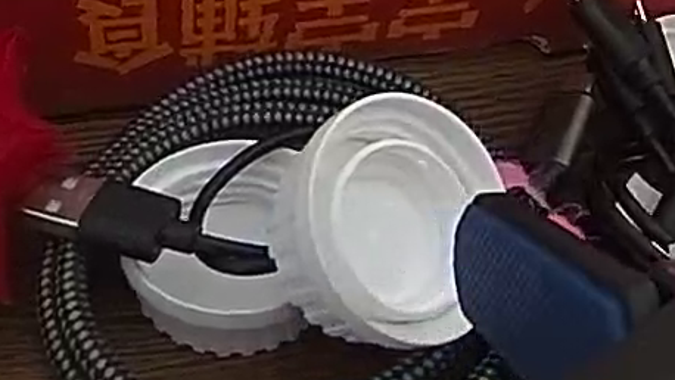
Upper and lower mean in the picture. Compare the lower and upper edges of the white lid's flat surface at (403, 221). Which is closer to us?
lower
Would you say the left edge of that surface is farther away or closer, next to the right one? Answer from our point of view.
closer
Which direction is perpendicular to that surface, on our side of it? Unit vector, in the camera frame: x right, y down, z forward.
[0.46, -0.30, -0.83]
